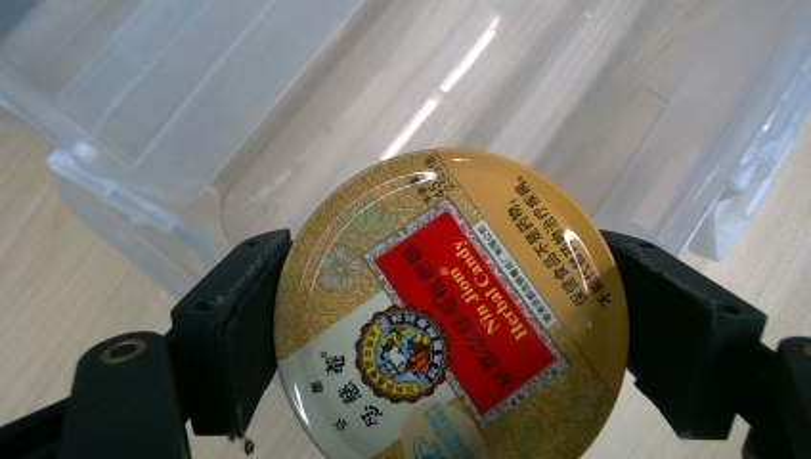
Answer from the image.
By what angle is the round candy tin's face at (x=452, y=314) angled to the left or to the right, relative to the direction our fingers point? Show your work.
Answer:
Normal (right, down, forward): x=-0.02, y=-0.12, z=-0.99
Fingers: x=0.00, y=-0.30, z=0.95
Result: To the left by 1 degree
